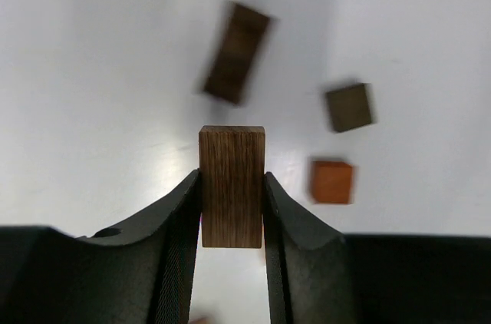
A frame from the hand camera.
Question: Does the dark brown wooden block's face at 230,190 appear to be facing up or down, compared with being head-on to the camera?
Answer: Down

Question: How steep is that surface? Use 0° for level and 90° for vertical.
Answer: 4 deg

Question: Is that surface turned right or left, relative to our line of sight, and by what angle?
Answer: Left by 3 deg

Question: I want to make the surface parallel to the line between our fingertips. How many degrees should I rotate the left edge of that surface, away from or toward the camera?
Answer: Turn it away from the camera by 1 deg

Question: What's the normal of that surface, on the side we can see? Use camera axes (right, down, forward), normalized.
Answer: (0.00, 0.24, -0.97)

